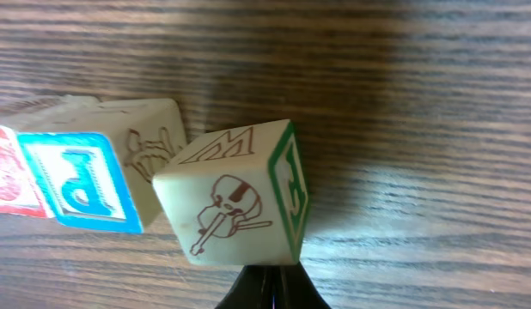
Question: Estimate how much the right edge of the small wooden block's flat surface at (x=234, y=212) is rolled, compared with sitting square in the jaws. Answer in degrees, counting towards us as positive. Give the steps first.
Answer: Normal (right, down, forward): [-0.19, 0.39, -0.90]
Line between the fingertips: [1.00, 0.01, -0.03]
Result: 9

